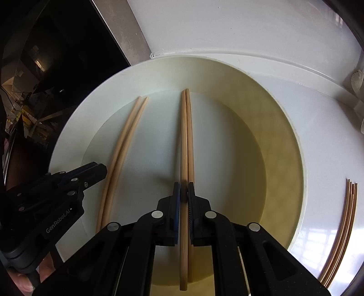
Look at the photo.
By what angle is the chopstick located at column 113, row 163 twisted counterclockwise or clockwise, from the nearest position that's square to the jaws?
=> 14° clockwise.
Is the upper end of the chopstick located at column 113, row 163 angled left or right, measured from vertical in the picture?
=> Right.
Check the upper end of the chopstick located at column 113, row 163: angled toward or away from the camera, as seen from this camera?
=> Away.
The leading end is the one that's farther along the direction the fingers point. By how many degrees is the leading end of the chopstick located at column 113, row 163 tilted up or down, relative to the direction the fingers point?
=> 55° up.
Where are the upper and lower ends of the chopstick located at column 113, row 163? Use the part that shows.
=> column 140, row 96 and column 97, row 233
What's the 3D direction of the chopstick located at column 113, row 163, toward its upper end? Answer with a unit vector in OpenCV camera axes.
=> x=0.20, y=-0.90, z=0.38
